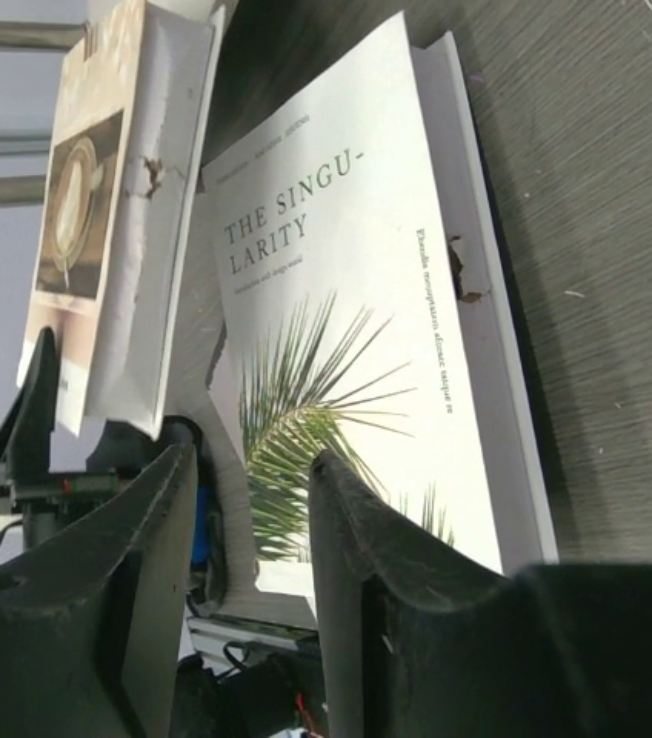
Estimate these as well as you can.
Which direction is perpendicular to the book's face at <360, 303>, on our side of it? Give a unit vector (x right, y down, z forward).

x=-0.74, y=0.05, z=-0.67

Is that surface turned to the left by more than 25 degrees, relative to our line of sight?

Yep.

